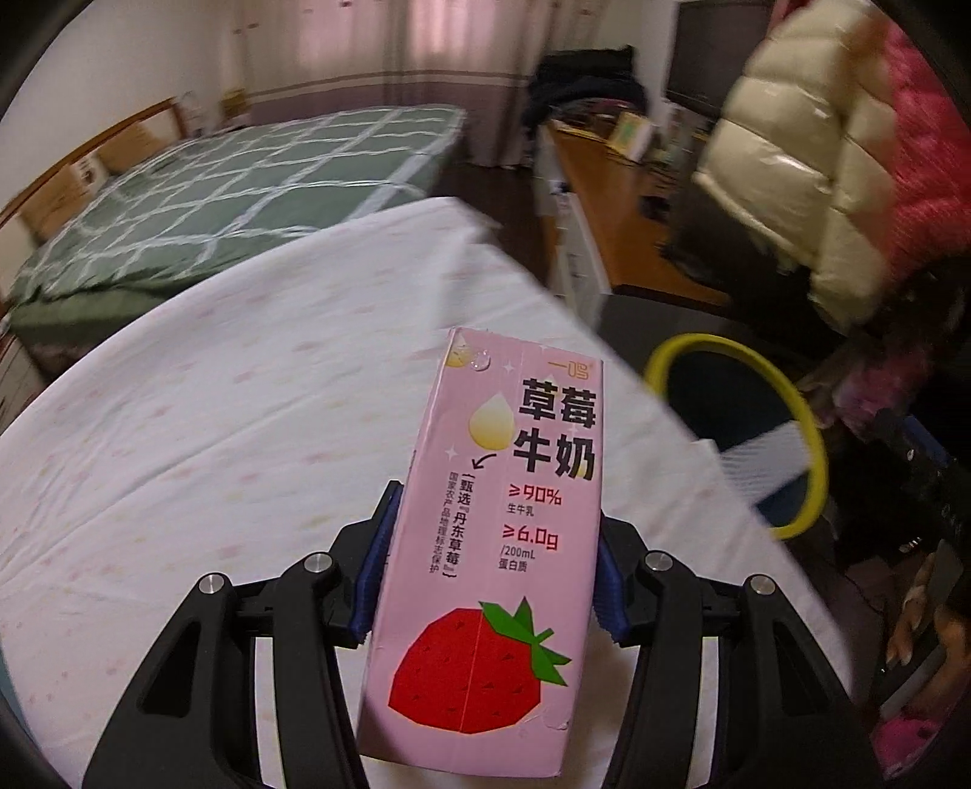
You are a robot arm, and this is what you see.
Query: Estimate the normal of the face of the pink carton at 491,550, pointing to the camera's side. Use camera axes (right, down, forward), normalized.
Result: (0.09, -0.58, -0.81)
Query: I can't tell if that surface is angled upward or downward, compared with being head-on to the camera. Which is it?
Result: up
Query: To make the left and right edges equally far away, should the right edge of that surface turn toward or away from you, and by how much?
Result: turn it toward me by 6 degrees
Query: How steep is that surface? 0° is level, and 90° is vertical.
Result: 1 degree
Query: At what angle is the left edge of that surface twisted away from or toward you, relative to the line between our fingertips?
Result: toward by 4 degrees
